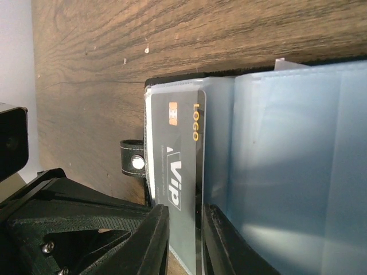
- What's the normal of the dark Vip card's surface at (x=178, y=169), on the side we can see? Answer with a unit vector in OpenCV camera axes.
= (-0.86, 0.10, -0.50)
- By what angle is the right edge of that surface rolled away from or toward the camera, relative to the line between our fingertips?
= toward by 59 deg
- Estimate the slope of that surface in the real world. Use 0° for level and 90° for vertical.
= 11 deg
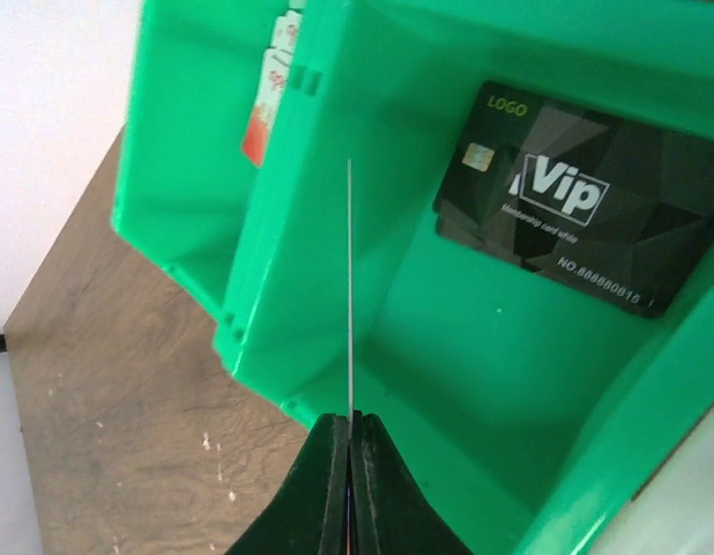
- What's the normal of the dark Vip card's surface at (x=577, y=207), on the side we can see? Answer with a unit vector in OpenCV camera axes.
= (-0.65, 0.08, -0.75)
